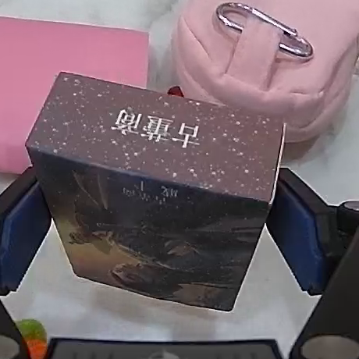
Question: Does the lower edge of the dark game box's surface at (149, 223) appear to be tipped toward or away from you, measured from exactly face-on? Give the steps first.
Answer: Normal (right, down, forward): [-0.21, 0.82, -0.53]
Result: Away from me.

